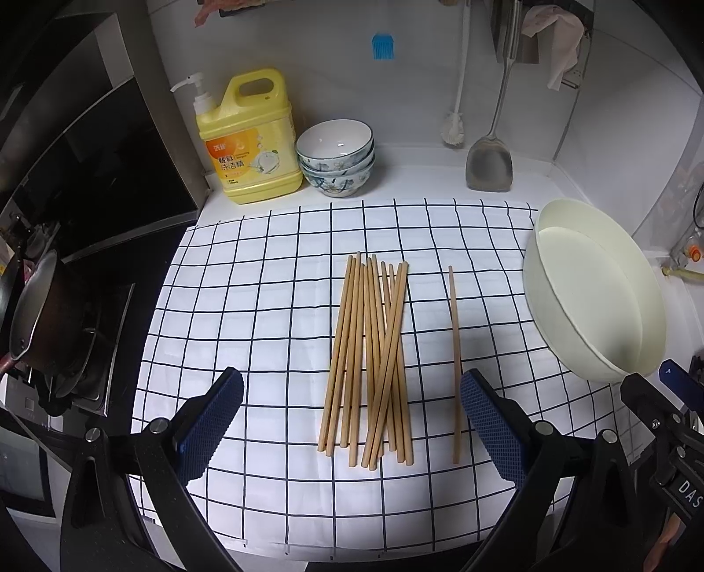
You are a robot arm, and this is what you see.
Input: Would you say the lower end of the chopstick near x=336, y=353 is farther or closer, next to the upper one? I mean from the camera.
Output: closer
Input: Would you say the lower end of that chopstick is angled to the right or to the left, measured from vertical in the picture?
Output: left
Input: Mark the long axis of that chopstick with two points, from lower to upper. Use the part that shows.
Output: x=321, y=451 and x=352, y=255
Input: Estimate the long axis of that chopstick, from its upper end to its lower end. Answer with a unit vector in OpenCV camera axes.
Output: [-0.13, 0.84, -0.53]
